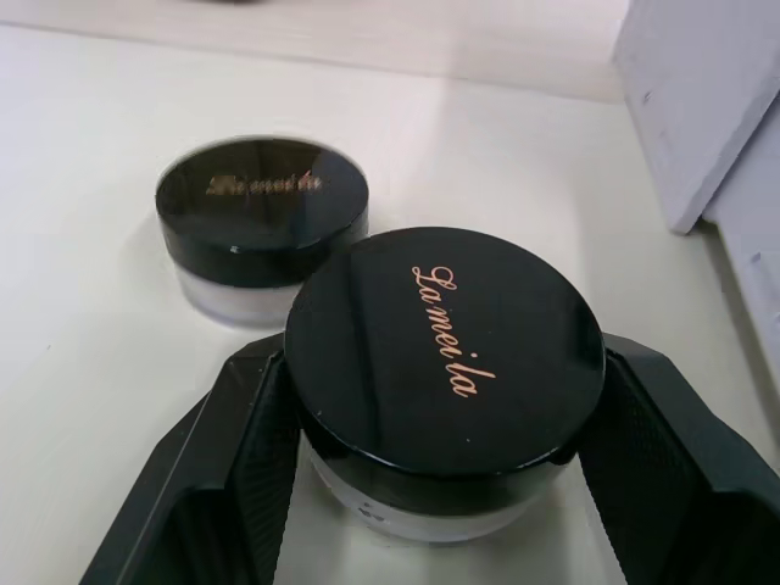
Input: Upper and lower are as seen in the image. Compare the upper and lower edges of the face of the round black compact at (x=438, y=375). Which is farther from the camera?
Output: The upper edge.
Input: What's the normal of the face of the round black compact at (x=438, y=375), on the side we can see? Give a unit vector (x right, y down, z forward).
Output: x=0.03, y=-0.67, z=-0.74
